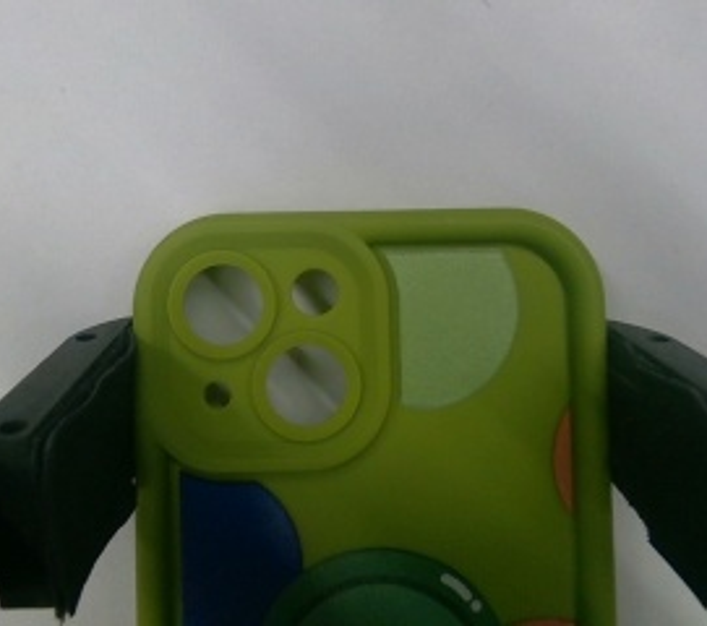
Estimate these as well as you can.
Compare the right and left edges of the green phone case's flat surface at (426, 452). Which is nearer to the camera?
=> Left
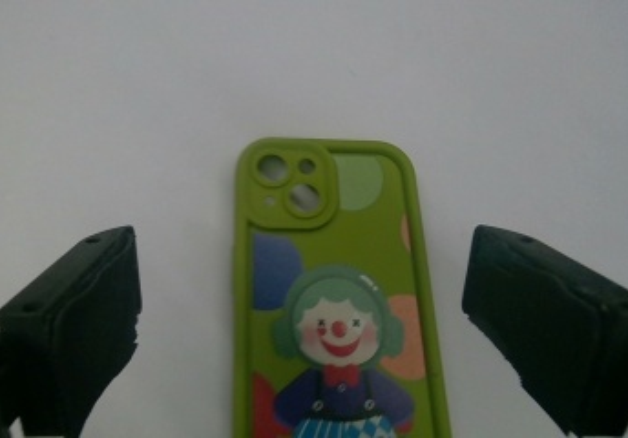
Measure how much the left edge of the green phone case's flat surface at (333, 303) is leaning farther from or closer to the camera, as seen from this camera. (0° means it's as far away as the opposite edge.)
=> Closer by 14°
